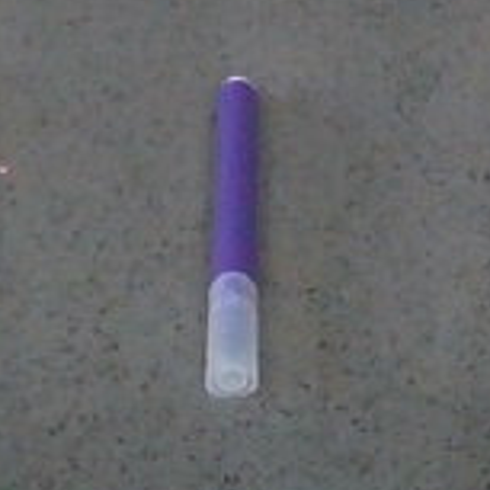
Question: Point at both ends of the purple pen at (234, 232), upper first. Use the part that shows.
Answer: (236, 78) and (232, 395)

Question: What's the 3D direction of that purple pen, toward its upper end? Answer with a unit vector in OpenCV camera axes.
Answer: (0.00, -0.72, 0.70)

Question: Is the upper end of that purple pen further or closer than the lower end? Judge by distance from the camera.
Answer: further

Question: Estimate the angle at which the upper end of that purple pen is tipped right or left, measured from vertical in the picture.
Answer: 1 degree right

